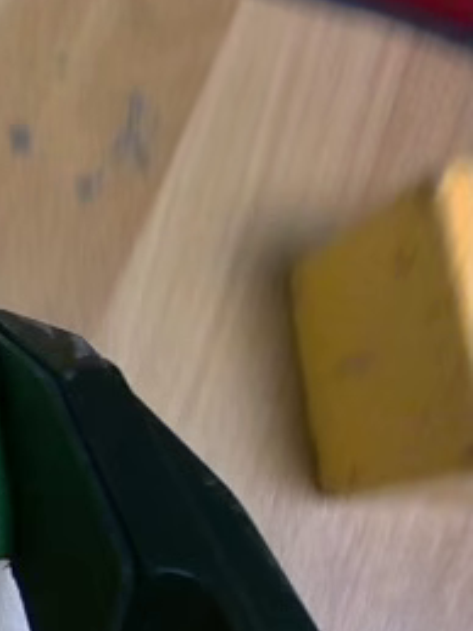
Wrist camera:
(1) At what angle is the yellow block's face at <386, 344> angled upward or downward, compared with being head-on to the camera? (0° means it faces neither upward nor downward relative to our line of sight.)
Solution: up by 4 deg
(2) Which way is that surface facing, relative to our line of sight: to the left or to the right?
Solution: left
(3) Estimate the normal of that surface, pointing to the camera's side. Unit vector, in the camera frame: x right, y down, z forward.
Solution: x=-0.91, y=-0.04, z=-0.40
